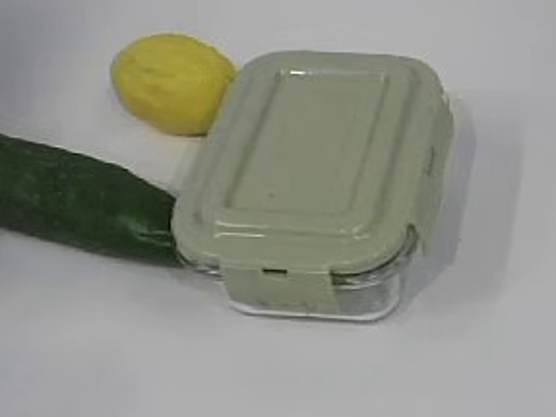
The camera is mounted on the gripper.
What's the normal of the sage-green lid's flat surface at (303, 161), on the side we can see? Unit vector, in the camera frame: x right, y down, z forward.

x=-0.22, y=-0.72, z=-0.66

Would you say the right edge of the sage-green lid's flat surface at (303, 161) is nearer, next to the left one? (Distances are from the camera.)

yes

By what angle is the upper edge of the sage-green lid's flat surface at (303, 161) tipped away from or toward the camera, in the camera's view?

away by 50°

